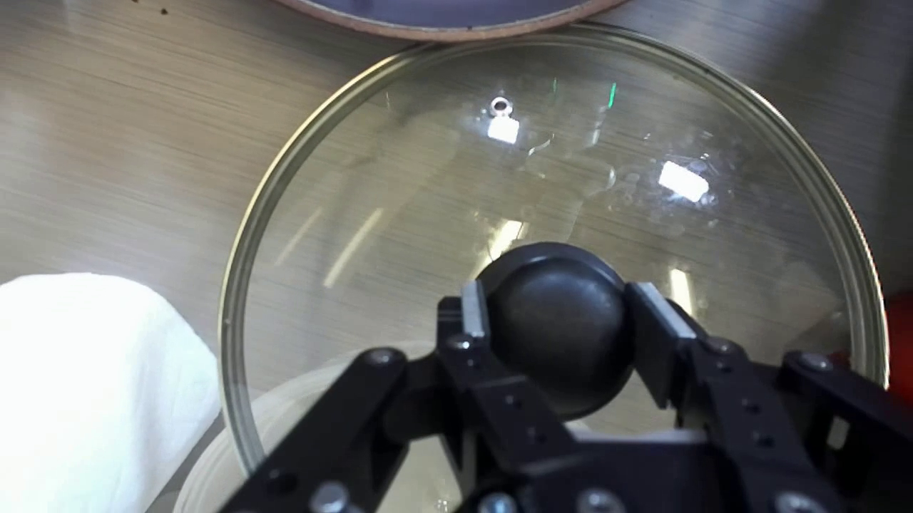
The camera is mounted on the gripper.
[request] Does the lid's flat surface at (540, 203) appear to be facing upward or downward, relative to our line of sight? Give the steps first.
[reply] Normal (right, down, forward): x=-0.09, y=0.41, z=-0.91
Result: Down.
